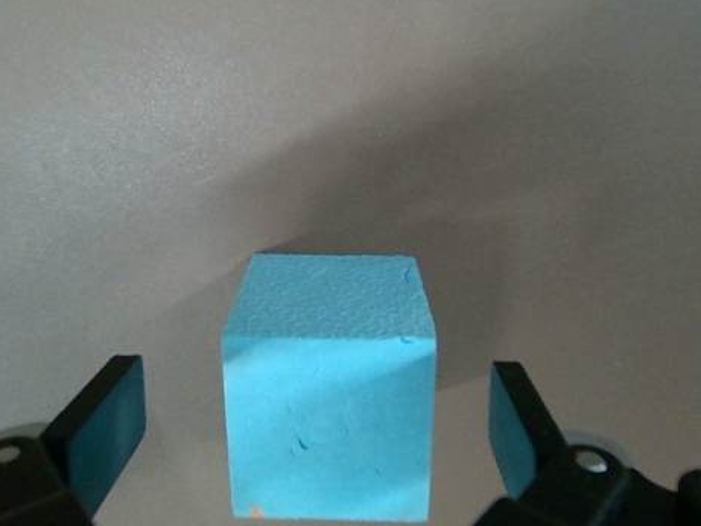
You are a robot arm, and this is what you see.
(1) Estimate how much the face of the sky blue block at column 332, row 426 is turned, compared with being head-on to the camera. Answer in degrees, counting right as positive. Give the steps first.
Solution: Normal (right, down, forward): [-0.02, 0.39, -0.92]
Result: -4
